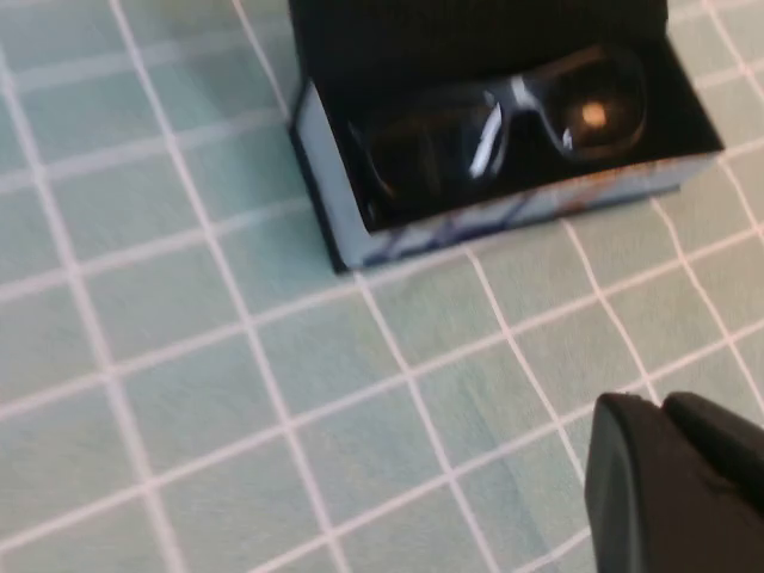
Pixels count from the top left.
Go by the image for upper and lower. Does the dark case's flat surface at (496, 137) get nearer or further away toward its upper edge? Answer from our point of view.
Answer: further away
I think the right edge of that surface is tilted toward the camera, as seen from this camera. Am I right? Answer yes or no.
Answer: no
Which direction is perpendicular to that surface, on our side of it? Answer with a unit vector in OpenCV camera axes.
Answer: (0.26, -0.30, -0.92)
